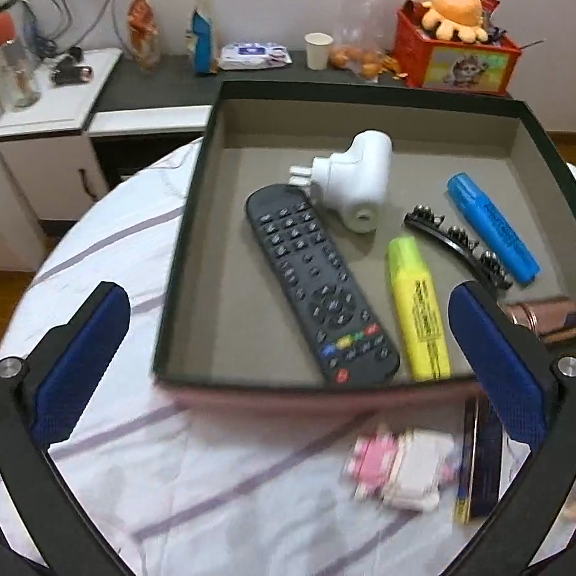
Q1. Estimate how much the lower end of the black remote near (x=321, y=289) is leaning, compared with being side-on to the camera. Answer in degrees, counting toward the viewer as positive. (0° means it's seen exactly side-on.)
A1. 21

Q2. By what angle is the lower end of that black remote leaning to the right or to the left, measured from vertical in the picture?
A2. right by 27°

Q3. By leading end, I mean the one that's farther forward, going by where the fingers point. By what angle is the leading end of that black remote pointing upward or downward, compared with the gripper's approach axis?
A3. up by 34°

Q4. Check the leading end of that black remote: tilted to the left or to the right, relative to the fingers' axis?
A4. left

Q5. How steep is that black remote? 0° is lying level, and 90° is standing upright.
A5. 4°

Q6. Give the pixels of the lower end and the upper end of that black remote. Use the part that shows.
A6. (x=374, y=393) and (x=269, y=184)

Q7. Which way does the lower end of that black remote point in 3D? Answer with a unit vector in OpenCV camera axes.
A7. [0.38, 0.85, -0.36]

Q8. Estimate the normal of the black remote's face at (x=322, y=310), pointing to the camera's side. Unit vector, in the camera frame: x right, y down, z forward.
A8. [0.09, -0.43, -0.90]

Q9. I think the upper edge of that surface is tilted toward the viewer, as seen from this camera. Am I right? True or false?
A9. false

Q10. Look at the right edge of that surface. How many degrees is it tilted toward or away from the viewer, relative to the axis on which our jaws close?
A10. away by 4°

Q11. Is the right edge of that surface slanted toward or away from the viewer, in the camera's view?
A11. away

